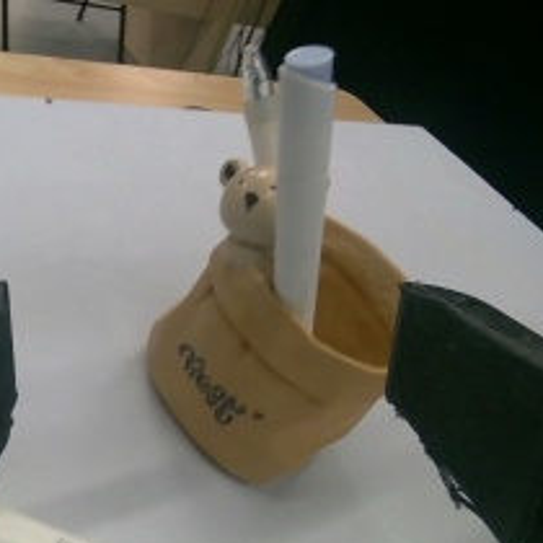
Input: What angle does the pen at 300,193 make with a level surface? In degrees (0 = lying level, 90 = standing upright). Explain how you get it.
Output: Ends: lower 294,326; upper 307,47
Axis, upper to lower (right, down, forward): x=0.00, y=0.74, z=0.67
Up: x=0.45, y=-0.70, z=-0.55
Result: 63 deg.
